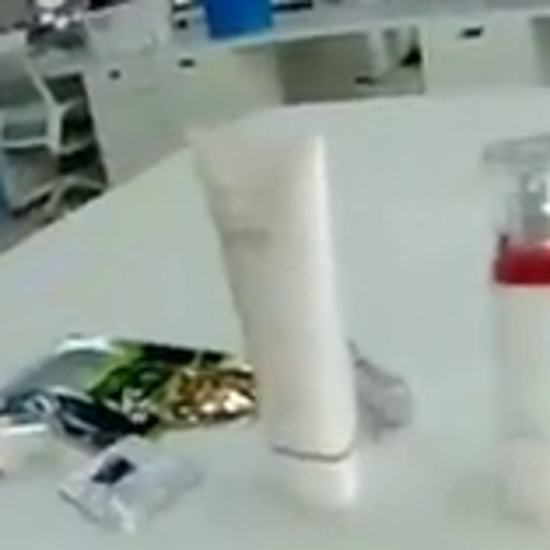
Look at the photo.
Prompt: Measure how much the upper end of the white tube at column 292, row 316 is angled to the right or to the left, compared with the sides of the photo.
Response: 10° to the left

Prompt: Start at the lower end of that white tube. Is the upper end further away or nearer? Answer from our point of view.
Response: nearer

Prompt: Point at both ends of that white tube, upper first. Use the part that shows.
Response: column 257, row 122 and column 326, row 510

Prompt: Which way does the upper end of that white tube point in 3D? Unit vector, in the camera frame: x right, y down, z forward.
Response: x=-0.17, y=-0.92, z=-0.35

